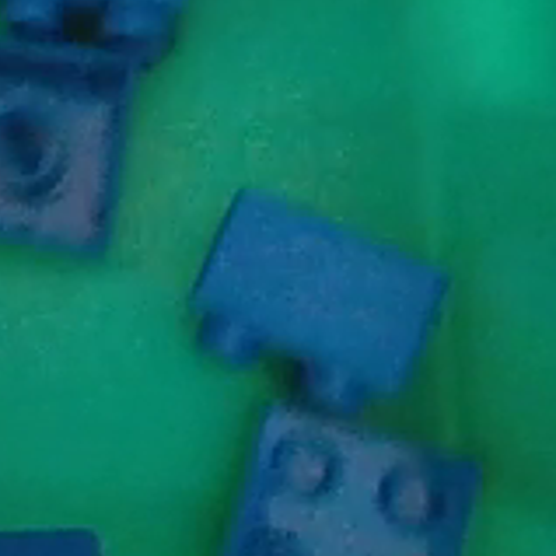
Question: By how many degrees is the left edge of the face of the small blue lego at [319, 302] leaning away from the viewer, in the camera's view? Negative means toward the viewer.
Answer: -7

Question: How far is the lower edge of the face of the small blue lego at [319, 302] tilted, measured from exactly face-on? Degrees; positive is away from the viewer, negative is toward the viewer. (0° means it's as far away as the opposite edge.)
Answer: -2

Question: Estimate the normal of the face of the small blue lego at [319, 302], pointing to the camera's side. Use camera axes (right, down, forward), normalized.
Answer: [0.10, -0.06, -0.99]

